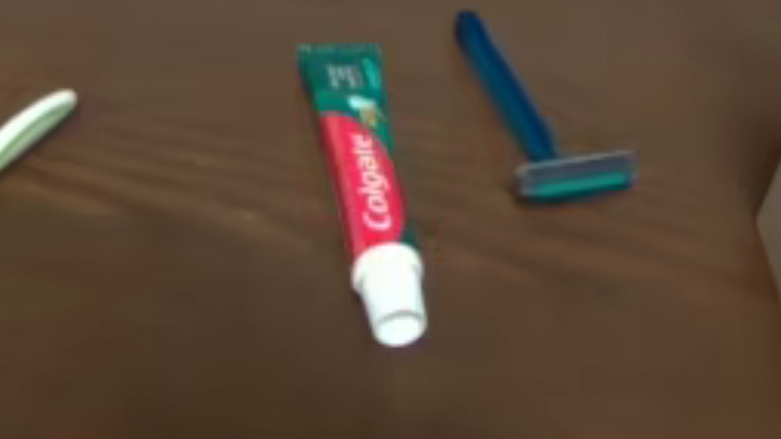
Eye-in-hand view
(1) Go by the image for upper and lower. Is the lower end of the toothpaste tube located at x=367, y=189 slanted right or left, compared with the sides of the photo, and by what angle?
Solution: 12° right
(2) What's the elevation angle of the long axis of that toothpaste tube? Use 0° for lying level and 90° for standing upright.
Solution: 0°
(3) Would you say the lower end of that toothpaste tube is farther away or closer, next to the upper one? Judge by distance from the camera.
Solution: Closer
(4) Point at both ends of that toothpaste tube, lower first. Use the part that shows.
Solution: x=401, y=346 and x=335, y=40
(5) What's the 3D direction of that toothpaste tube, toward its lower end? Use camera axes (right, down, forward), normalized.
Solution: (0.17, 0.71, -0.68)
